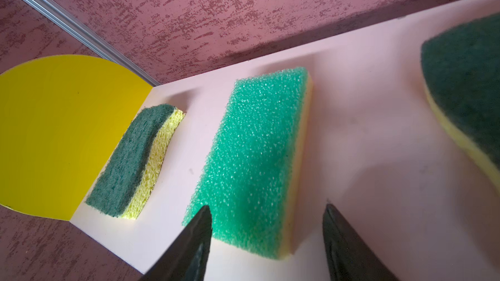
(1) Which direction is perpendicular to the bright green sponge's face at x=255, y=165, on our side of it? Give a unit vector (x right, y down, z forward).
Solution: (-0.53, -0.42, -0.73)
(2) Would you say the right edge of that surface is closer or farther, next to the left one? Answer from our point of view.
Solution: Closer.
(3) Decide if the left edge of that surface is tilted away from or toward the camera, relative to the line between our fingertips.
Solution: Away from the camera.
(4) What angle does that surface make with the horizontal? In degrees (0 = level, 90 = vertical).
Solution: 1°.
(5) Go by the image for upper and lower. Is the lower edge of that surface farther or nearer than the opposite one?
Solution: Nearer.
